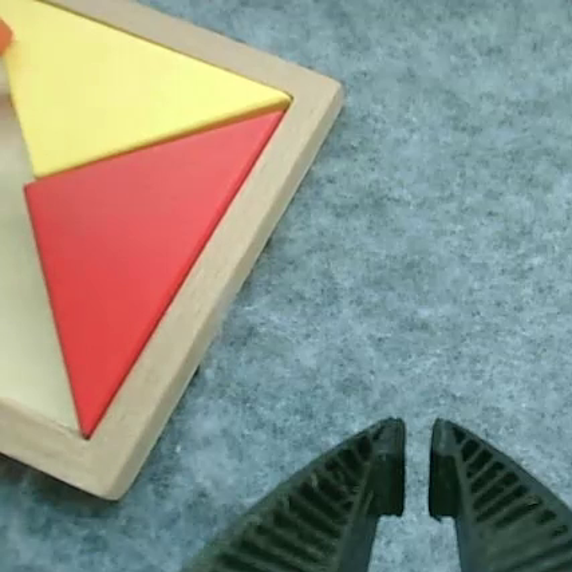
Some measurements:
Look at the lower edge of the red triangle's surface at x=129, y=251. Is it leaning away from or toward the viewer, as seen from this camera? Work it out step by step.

Normal (right, down, forward): (-0.17, -0.35, -0.92)
Result: toward

